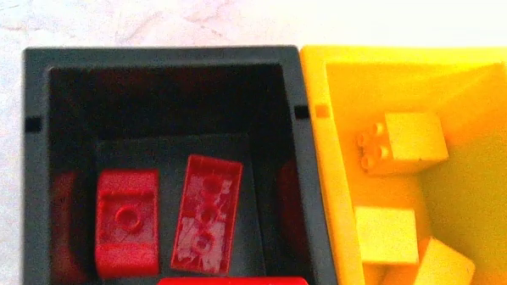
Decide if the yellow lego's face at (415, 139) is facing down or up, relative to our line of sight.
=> Up.
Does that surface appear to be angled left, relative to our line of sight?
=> No.
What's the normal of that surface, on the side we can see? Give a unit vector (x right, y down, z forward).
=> x=0.18, y=-0.35, z=-0.92
